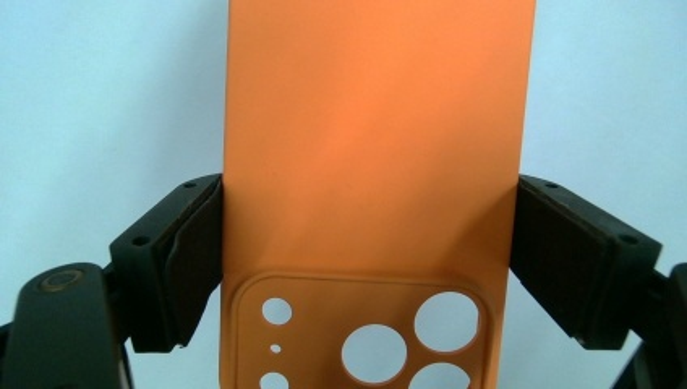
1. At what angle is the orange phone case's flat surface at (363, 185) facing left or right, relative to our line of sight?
right by 5 deg
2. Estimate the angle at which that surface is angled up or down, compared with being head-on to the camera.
down by 3 deg
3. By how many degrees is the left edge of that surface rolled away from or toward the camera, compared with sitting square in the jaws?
toward by 2 deg
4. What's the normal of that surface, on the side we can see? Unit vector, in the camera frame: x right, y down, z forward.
(0.03, 0.08, -1.00)
